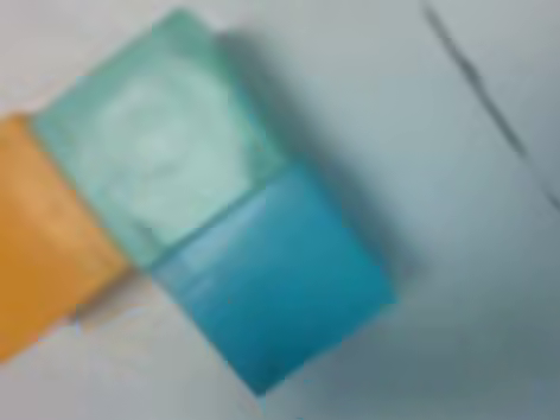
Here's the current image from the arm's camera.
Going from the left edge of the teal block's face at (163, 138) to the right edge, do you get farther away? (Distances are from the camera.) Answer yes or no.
no
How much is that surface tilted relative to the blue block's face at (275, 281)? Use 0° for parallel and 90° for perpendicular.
3 deg
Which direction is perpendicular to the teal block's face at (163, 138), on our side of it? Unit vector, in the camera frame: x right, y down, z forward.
[-0.08, 0.09, -0.99]
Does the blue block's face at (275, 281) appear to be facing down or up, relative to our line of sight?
down
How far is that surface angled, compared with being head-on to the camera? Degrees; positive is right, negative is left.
-2
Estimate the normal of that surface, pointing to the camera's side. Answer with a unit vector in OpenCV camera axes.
[-0.04, 0.11, -0.99]
